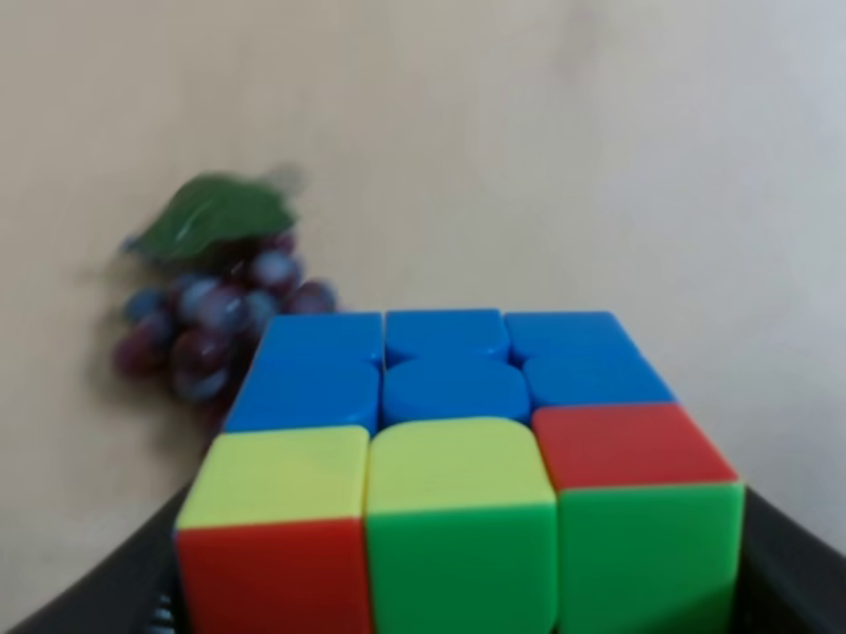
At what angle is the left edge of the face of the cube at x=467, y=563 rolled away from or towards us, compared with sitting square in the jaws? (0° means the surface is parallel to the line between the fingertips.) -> Towards us by 3 degrees.
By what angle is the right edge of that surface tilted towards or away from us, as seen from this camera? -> Away from us by 7 degrees.
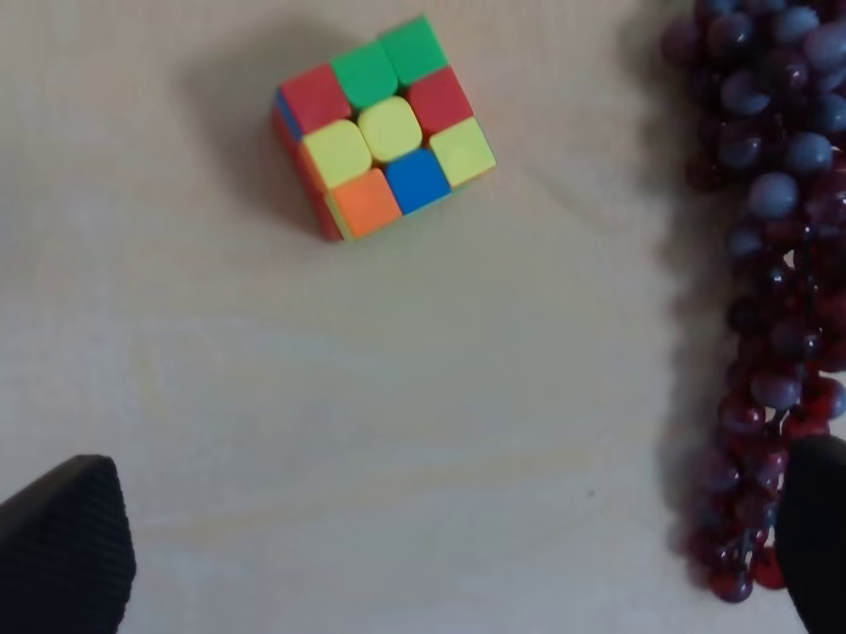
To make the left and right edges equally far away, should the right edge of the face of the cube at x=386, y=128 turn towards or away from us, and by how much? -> Turn it towards us by 11 degrees.
